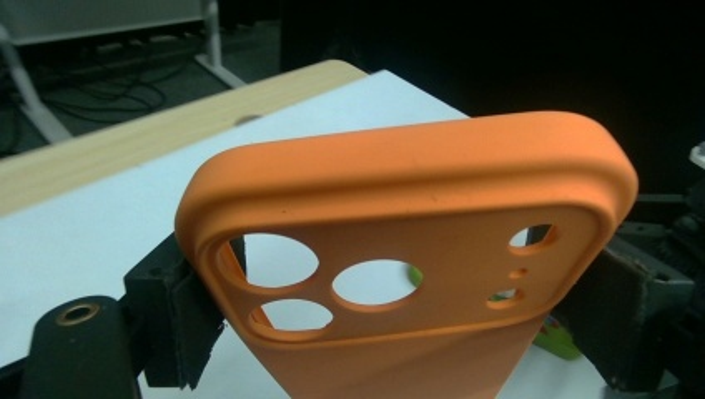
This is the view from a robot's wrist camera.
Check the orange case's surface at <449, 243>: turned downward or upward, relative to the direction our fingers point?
Down.
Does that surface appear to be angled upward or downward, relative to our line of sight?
Down.
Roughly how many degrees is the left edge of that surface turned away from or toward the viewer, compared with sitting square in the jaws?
2° toward.
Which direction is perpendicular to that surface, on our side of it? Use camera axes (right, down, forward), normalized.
x=0.03, y=0.68, z=-0.74
